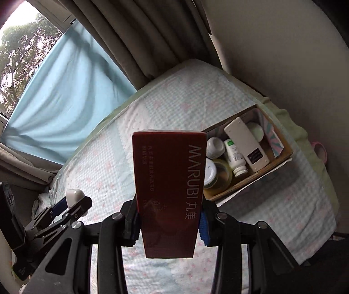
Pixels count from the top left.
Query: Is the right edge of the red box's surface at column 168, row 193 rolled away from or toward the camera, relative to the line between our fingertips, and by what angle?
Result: 0 degrees
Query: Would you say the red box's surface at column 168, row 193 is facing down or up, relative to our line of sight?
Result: down
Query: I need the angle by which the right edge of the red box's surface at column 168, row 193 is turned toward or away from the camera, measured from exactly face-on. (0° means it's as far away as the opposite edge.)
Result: 0 degrees
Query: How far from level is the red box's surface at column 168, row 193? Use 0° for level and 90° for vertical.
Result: 42 degrees
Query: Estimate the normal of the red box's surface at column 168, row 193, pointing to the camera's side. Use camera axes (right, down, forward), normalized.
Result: (0.04, 0.15, -0.99)
